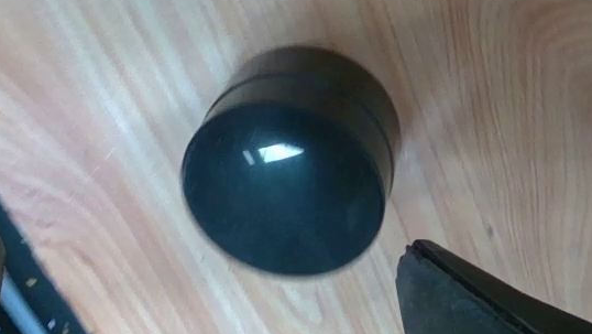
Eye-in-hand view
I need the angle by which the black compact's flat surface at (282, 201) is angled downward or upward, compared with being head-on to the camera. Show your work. Normal (right, down, forward): x=-0.19, y=0.48, z=-0.86
Result: Down by 32 degrees.
